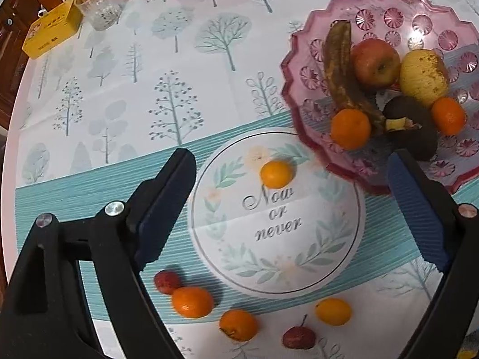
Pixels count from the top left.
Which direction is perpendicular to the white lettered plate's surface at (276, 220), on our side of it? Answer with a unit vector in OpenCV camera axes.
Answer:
(-0.25, -0.22, -0.94)
